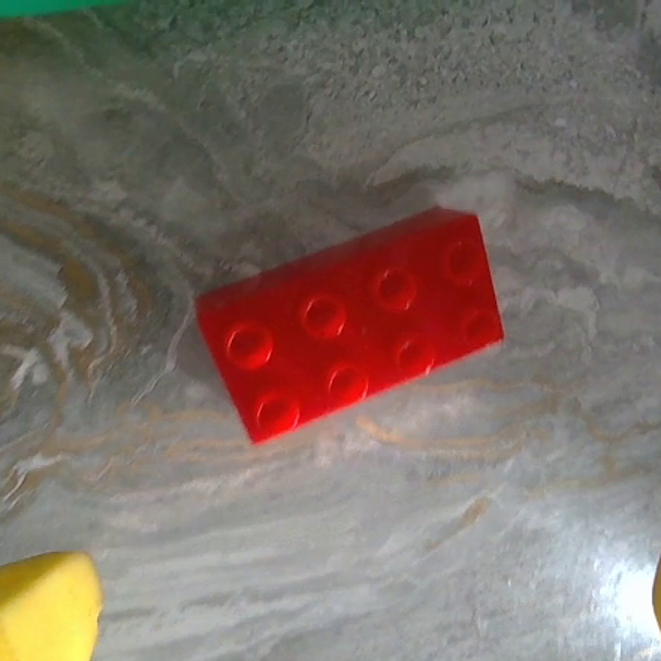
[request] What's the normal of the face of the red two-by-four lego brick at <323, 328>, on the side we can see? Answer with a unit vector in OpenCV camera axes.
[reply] [0.20, 0.30, -0.93]
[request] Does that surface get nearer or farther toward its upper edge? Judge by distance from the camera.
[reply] nearer
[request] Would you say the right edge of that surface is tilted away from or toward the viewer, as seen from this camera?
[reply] away from the viewer
